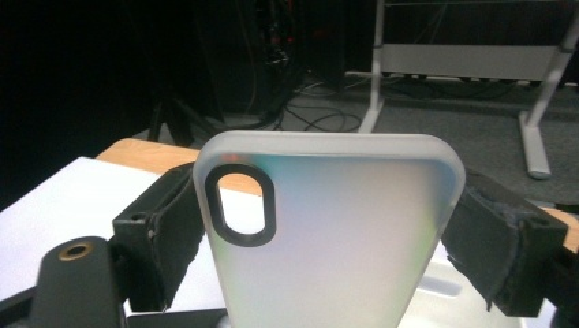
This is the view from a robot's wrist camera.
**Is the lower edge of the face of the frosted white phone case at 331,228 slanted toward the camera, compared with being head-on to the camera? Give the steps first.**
Normal (right, down, forward): (-0.05, 0.53, -0.85)
Result: No.

